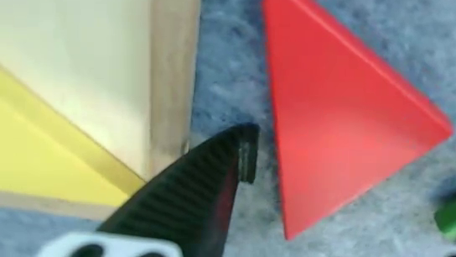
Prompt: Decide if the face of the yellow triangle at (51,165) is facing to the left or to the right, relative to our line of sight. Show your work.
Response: Normal (right, down, forward): [-0.13, 0.67, -0.73]
Result: Left.

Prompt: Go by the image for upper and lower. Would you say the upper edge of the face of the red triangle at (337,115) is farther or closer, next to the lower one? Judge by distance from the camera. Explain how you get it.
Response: Normal (right, down, forward): [-0.14, 0.66, -0.74]
Result: Closer.

